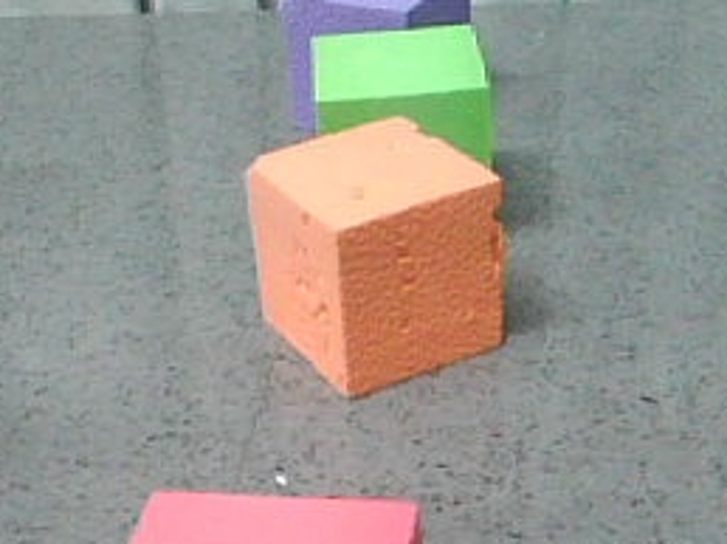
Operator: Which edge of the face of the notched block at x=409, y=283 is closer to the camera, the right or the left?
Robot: left
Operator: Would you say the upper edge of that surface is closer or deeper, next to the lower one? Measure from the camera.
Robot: closer
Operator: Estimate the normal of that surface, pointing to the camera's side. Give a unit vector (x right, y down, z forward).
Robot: [0.47, 0.41, -0.78]
